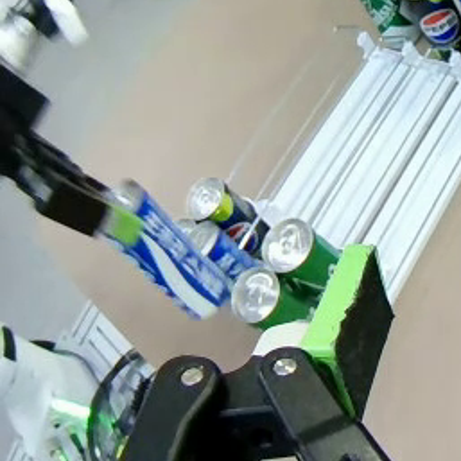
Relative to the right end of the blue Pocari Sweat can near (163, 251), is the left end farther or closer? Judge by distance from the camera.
closer
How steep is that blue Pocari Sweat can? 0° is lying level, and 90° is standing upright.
82 deg
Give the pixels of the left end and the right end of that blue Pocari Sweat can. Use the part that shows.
(108, 194) and (221, 305)
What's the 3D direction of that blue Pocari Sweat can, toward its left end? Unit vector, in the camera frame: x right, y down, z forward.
[-0.50, -0.54, -0.68]
